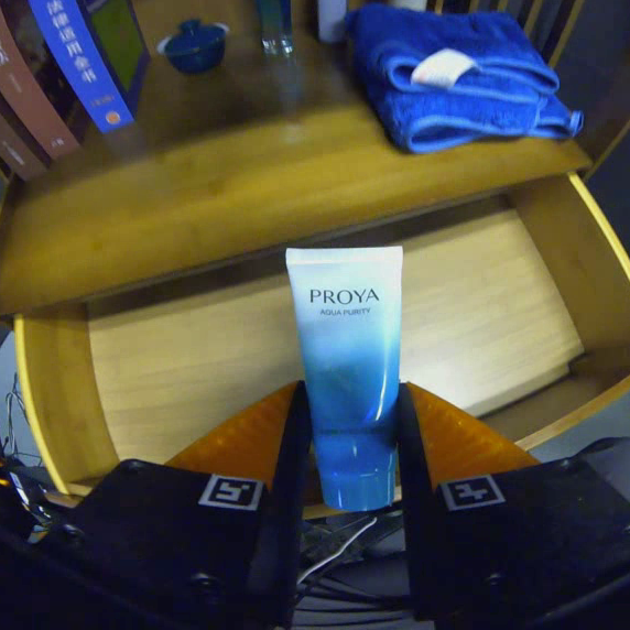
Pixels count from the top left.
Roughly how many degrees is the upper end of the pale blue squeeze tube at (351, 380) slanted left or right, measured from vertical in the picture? 4 degrees left.
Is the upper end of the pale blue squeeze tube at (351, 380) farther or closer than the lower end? Closer.
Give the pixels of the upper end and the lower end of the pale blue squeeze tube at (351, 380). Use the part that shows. (344, 247) and (361, 510)
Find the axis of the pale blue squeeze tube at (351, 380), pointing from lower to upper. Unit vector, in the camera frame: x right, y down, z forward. [-0.07, -0.95, -0.30]
